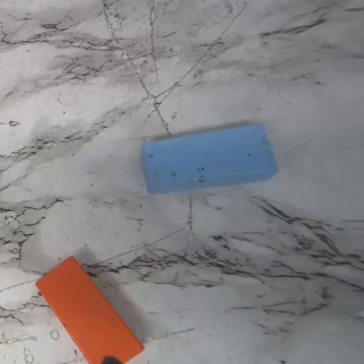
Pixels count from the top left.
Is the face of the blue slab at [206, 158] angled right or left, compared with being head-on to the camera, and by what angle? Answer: right by 12°
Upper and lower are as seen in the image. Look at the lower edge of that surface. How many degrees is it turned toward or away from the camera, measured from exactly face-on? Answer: toward the camera by 24°
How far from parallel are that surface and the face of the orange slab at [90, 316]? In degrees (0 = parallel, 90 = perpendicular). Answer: 0°
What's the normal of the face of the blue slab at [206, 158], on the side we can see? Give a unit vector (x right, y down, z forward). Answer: [0.16, -0.35, -0.92]
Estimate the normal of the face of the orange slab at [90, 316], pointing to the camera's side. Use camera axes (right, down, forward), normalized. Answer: [0.15, -0.35, -0.92]
